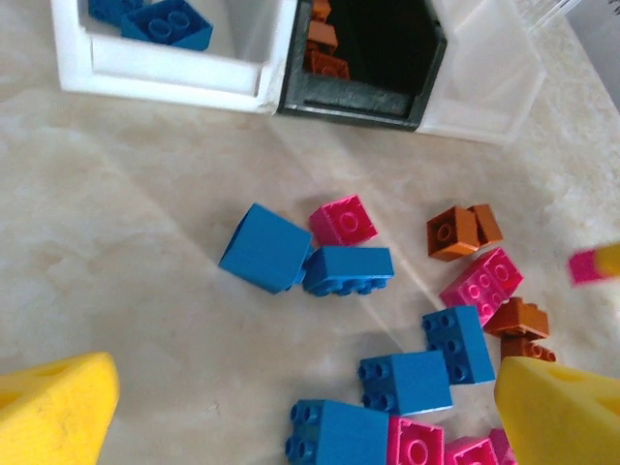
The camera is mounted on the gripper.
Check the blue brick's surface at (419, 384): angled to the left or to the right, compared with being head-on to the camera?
Right
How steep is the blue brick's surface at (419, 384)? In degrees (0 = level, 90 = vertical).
1 degree
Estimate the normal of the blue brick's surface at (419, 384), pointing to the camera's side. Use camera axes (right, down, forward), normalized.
[0.42, -0.37, -0.83]
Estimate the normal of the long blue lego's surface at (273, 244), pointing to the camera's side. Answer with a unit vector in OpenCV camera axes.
[0.41, -0.36, -0.84]
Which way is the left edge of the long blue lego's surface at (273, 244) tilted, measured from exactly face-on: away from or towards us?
Towards
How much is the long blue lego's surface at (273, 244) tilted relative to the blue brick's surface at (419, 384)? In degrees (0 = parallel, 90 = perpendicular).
1 degree
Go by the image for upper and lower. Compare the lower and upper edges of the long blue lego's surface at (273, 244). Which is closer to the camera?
Lower
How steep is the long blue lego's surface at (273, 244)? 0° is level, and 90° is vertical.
2 degrees
